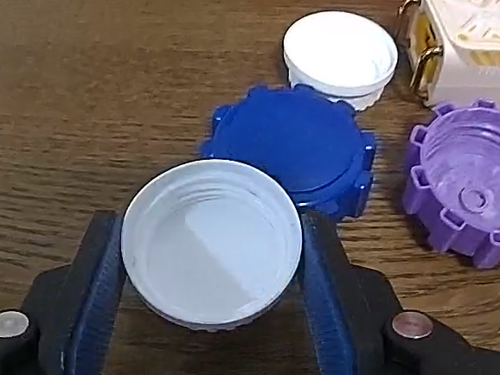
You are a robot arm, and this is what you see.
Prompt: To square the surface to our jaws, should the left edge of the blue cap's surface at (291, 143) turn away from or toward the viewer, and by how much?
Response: Turn it 5 deg toward the viewer.

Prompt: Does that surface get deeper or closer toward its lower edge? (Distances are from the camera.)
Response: Closer.

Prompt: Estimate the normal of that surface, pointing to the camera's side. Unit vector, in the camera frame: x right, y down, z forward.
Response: (-0.02, -0.56, -0.83)

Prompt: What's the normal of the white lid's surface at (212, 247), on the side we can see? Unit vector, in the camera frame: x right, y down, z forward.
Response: (0.04, -0.51, -0.86)

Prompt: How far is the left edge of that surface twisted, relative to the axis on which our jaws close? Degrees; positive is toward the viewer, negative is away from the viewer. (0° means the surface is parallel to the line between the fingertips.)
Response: -2

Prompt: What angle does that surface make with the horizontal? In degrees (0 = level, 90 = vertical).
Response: 4 deg.

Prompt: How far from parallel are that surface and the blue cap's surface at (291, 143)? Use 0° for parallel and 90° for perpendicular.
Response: 5 deg.

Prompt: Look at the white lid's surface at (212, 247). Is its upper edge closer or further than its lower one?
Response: Further.

